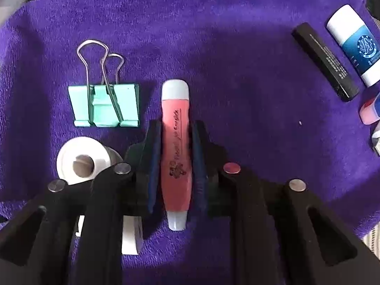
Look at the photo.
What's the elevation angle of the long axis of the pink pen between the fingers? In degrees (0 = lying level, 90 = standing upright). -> 2 degrees.
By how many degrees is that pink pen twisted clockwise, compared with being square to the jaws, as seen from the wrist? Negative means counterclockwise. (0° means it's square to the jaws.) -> -2
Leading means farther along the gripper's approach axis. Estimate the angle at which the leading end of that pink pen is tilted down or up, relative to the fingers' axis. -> Up by 48 degrees.
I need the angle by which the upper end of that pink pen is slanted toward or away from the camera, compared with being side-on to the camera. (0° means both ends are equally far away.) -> Away by 5 degrees.
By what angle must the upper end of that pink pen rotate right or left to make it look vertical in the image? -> Turn it right by 1 degree.
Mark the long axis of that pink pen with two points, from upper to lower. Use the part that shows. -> (174, 79) and (177, 230)
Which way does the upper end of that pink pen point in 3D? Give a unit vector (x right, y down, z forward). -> (-0.04, -0.99, 0.14)
